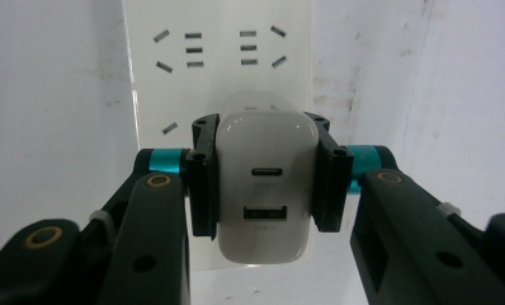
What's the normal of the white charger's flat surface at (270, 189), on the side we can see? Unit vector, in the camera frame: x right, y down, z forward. x=0.06, y=0.28, z=-0.96
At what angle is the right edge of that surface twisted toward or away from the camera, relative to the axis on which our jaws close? 0 degrees.
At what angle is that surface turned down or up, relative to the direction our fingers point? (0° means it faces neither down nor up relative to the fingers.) 2 degrees up.
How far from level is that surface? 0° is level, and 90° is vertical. 8 degrees.
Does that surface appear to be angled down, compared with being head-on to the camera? Yes.
